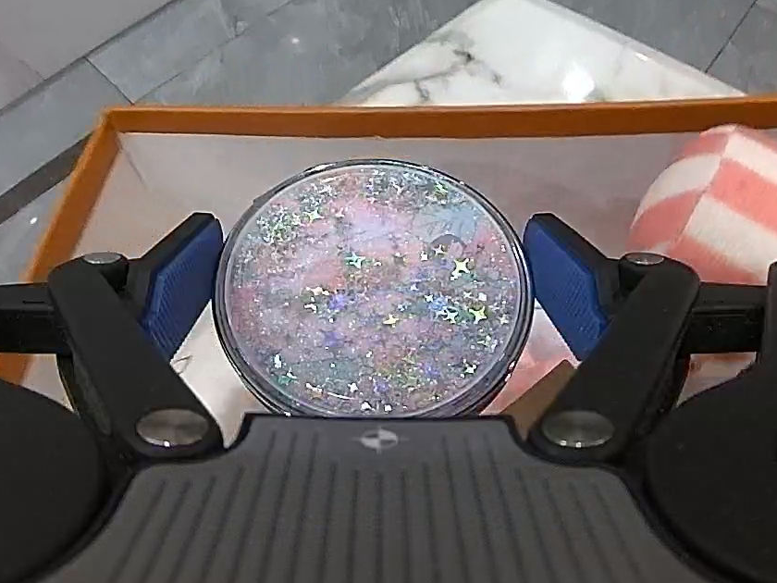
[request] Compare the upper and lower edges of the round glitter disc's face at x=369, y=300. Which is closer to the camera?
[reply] lower
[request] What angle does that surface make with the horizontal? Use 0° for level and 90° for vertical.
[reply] 11°
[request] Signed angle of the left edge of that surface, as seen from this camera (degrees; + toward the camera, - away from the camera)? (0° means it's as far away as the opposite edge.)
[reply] -3
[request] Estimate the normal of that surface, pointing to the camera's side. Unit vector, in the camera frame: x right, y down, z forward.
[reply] (-0.02, -0.36, -0.93)
